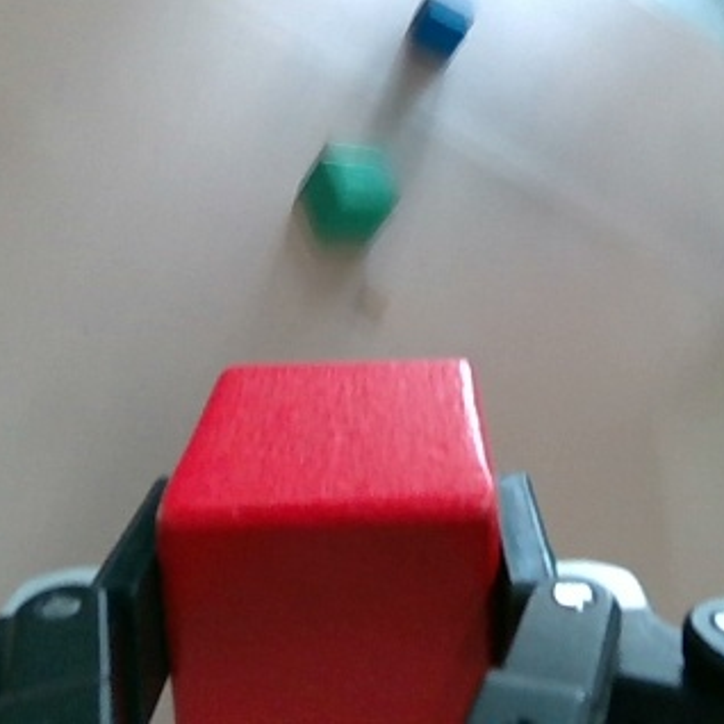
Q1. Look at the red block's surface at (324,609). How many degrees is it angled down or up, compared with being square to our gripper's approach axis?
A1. Down by 8°

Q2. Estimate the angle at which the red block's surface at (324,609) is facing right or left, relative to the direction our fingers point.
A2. 0°

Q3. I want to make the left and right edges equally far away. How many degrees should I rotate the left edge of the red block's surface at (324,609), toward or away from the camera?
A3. Turn it toward the camera by 5°

